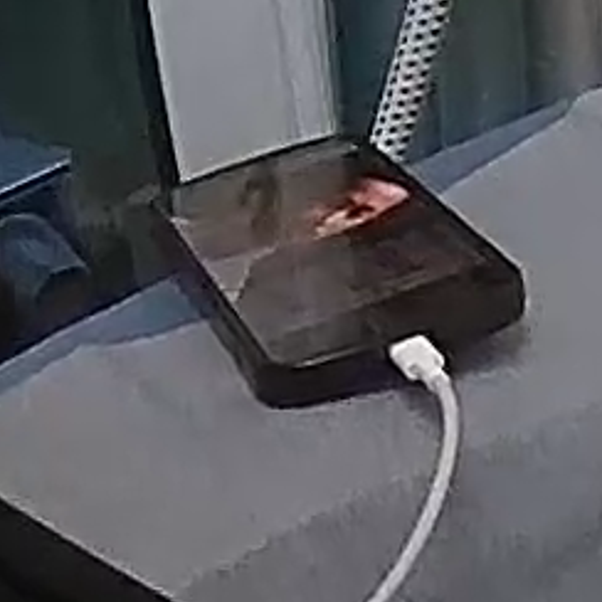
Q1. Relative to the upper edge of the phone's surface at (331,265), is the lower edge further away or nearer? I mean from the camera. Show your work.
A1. Normal (right, down, forward): (-0.21, -0.89, -0.41)
Result: nearer

